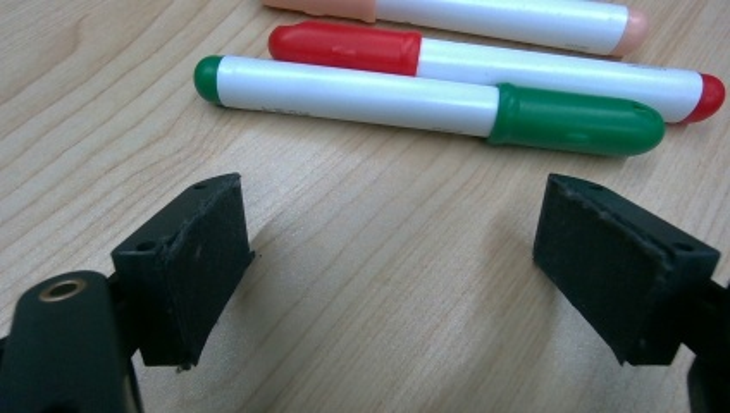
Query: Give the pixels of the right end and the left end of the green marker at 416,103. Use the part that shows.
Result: 662,136 and 195,76
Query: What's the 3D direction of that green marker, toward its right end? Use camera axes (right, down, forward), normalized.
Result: [0.99, 0.15, -0.08]
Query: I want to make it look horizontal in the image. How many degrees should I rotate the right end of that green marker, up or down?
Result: turn it up by 7°
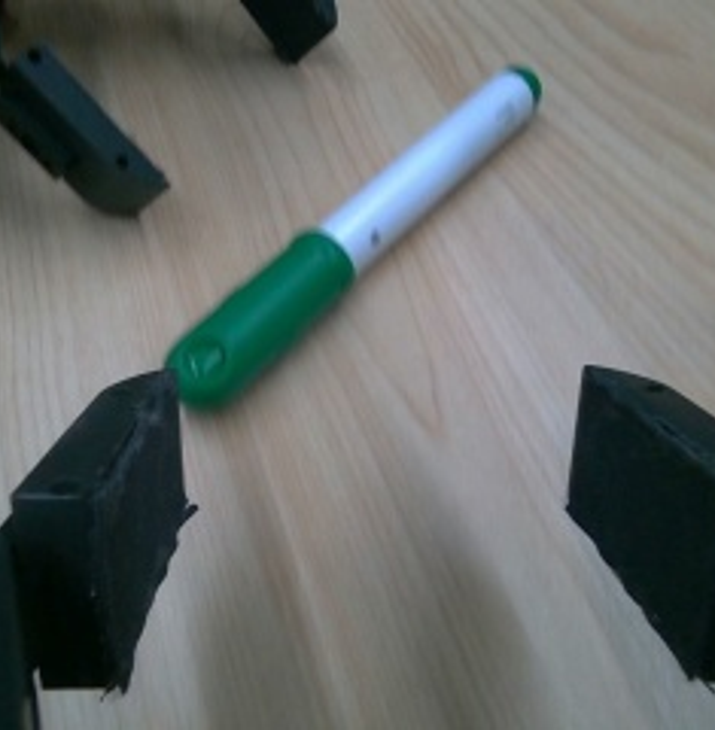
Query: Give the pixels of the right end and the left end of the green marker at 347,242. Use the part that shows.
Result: 533,73 and 179,395
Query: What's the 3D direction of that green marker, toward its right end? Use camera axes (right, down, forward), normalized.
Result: [0.60, -0.64, 0.48]
